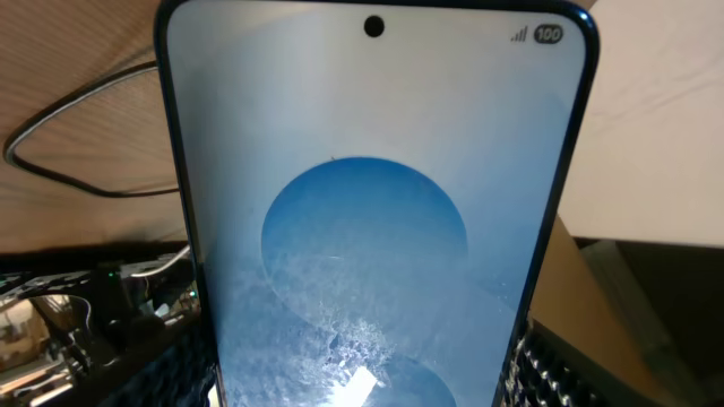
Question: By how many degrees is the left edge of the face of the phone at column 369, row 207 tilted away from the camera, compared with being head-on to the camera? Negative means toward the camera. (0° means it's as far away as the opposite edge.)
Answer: 1

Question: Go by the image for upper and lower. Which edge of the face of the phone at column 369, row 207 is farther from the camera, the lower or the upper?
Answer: lower

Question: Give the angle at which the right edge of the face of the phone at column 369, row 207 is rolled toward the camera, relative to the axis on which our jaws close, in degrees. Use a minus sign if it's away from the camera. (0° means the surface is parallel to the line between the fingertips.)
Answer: 1

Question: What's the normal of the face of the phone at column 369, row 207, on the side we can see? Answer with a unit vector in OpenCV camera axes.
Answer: x=-0.04, y=0.36, z=-0.93

